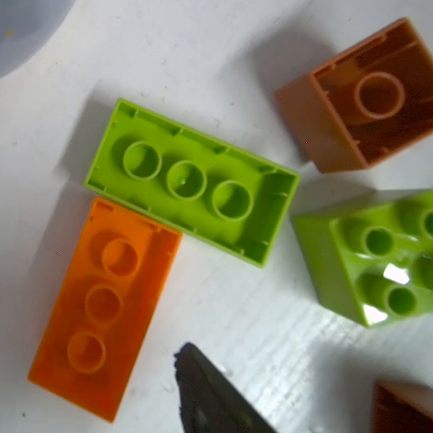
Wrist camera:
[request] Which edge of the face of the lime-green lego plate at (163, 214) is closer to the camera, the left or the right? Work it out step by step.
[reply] Normal (right, down, forward): x=0.38, y=0.01, z=-0.92
Result: The left edge.
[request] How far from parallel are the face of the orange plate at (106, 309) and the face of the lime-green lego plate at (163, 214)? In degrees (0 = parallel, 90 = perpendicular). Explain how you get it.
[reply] Normal (right, down, forward): x=0.36, y=0.03, z=-0.93
Other normal: x=0.38, y=0.01, z=-0.92
Result: 2°.
